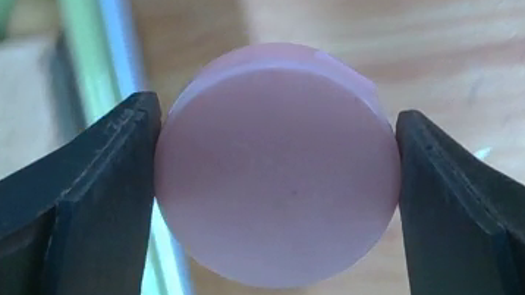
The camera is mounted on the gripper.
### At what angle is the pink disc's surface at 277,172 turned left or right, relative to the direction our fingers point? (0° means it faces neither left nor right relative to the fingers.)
0 degrees

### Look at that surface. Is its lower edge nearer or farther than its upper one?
farther

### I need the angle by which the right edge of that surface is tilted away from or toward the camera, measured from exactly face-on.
1 degree toward the camera

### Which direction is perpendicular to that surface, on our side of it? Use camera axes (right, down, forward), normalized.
x=-0.04, y=0.38, z=-0.92

